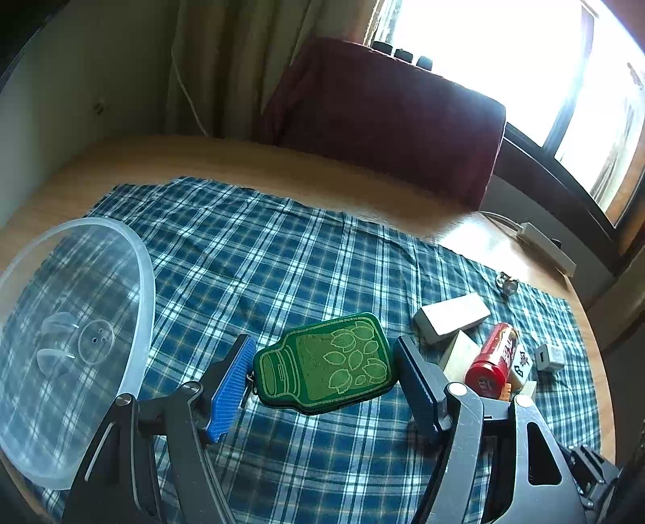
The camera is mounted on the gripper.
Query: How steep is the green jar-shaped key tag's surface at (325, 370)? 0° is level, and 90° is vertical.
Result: 12 deg
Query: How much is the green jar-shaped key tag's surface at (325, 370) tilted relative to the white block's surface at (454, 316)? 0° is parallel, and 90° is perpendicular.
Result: 13 deg
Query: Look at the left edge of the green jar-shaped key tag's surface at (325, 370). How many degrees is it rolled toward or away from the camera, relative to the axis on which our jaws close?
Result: 1 deg toward
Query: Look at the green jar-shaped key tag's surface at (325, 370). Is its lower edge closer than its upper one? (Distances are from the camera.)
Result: Yes
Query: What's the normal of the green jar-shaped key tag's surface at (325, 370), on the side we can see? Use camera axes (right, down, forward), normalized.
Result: x=0.04, y=-0.63, z=-0.78
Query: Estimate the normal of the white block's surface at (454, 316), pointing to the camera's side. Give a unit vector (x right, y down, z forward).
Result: x=0.23, y=-0.70, z=-0.68
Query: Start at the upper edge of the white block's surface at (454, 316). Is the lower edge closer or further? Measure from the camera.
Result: Closer
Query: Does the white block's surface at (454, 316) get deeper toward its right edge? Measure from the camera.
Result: Yes
